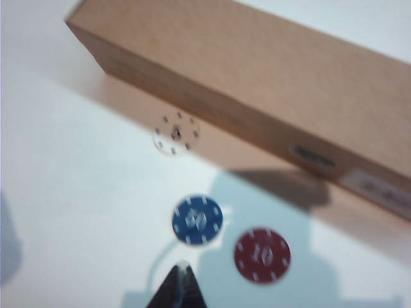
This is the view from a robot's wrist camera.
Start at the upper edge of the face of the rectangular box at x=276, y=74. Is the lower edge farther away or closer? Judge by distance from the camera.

Closer.

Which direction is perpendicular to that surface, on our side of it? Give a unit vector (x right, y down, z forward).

[-0.15, -0.27, -0.95]

